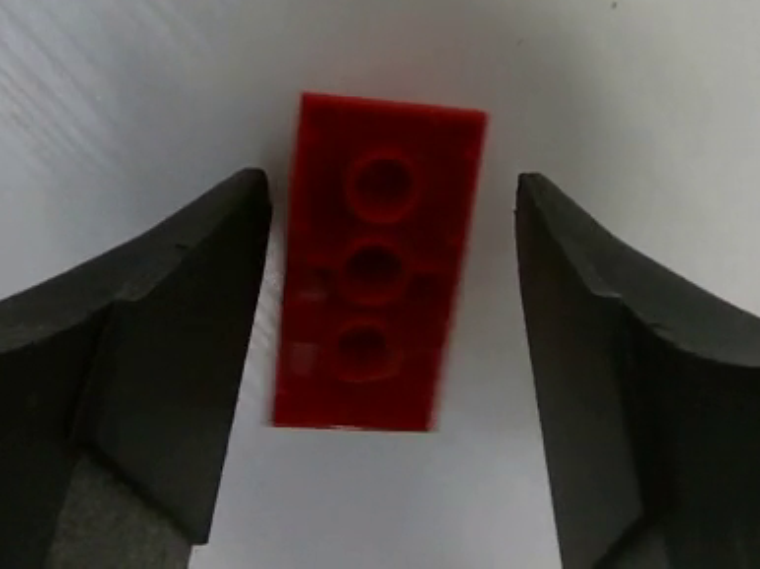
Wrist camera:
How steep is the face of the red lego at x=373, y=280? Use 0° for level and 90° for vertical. 4°
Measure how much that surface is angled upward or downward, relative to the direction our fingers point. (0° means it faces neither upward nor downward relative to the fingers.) 38° upward
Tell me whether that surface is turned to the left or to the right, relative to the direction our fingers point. To the right
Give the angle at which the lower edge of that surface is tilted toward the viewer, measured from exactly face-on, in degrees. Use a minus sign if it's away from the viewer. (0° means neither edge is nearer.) -26
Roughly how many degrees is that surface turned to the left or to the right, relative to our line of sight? 5° to the right
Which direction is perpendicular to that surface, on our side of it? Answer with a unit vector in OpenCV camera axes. [0.09, 0.43, -0.90]
